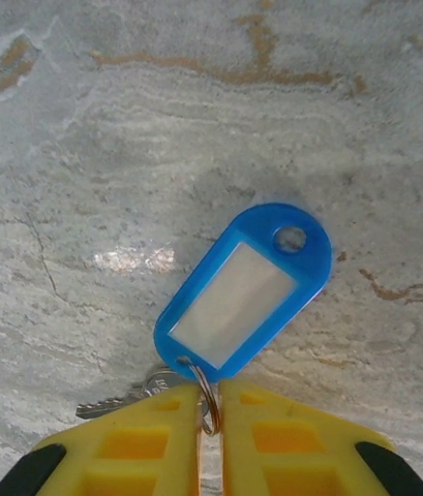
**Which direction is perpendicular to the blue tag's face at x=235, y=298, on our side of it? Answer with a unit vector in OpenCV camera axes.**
x=-0.23, y=0.39, z=-0.89

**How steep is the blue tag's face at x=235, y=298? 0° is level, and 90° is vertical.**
2 degrees.

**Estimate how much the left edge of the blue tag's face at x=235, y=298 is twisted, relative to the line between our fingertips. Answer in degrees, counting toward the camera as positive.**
-14

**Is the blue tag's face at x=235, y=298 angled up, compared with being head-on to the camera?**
Nope.

